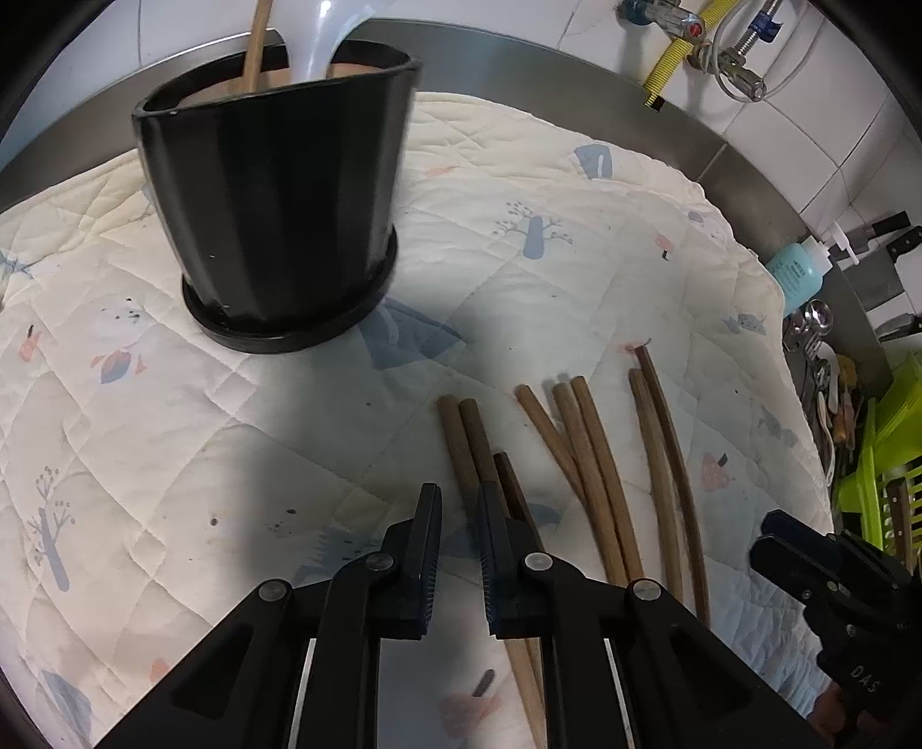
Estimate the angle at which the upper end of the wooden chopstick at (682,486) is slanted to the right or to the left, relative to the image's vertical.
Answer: to the left by 13°
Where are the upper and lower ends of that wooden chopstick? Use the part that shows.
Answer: (639,346) and (703,629)
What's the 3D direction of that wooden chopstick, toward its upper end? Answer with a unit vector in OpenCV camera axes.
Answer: (-0.17, -0.90, 0.41)
